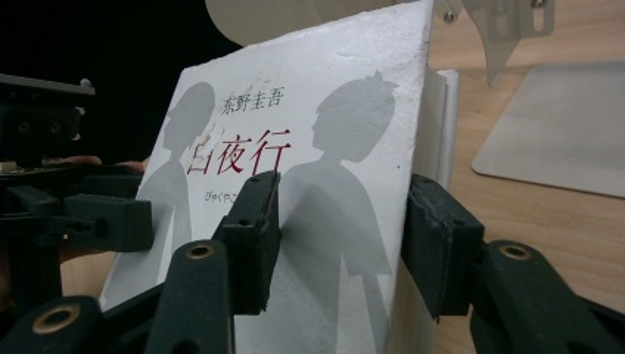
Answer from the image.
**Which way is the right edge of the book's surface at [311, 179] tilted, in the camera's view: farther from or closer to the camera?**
closer

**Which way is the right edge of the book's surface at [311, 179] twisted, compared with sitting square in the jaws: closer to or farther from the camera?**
closer

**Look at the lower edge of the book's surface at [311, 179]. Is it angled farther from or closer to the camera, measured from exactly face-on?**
closer

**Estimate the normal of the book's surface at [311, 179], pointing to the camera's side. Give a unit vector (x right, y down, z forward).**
[-0.52, -0.31, -0.80]

